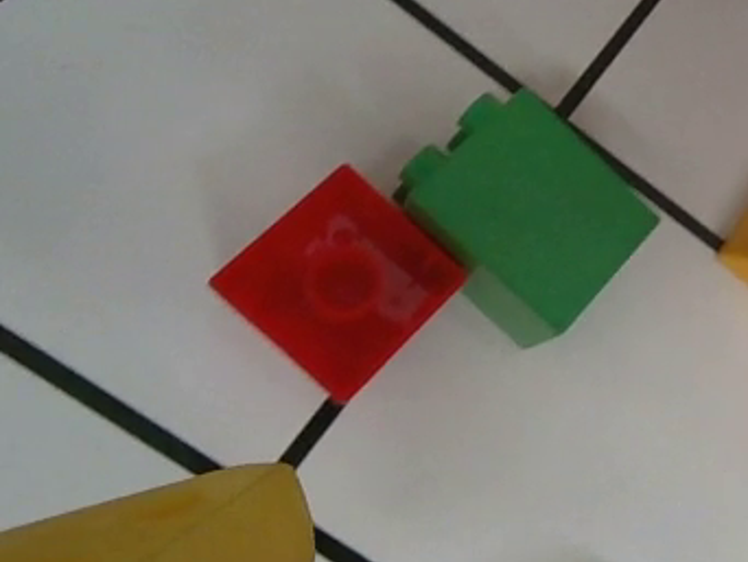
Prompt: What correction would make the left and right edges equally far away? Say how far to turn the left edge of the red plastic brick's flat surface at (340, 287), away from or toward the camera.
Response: turn it away from the camera by 4°

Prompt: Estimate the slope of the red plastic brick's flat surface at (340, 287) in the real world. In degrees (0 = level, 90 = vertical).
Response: 5°

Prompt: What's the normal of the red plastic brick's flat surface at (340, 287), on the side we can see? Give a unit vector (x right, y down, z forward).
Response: [0.10, -0.08, -0.99]

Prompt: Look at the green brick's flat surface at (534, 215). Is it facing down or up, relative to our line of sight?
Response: up

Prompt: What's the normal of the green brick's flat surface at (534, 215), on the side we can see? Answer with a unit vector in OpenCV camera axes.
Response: [0.02, -0.14, -0.99]

